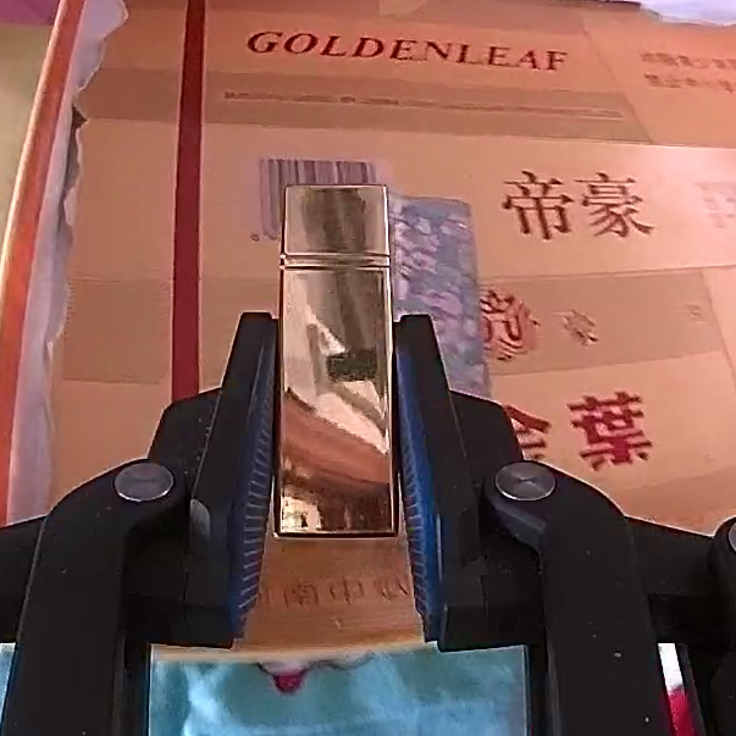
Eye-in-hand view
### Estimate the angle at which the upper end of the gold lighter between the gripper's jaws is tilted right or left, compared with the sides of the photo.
left by 1 deg

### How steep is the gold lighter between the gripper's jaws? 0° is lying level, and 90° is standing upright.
11 deg

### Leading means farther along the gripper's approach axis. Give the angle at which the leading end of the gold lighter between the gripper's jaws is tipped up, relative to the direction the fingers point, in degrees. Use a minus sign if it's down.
43

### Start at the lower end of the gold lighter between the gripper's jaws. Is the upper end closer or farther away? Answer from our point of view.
farther away

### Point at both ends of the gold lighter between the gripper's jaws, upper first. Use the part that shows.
(332, 185) and (338, 537)

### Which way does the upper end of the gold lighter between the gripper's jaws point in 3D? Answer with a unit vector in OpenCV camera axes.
[-0.03, -0.97, 0.25]

